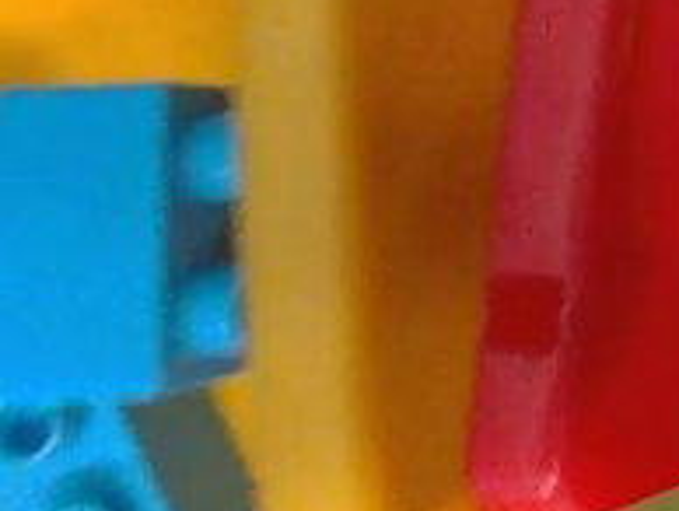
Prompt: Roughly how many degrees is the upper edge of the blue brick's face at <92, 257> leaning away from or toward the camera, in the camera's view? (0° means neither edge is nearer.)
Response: 4° toward.

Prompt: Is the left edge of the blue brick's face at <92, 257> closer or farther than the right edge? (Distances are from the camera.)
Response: Farther.

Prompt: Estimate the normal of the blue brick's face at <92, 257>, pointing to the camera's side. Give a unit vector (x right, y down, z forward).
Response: (-0.45, 0.07, -0.89)

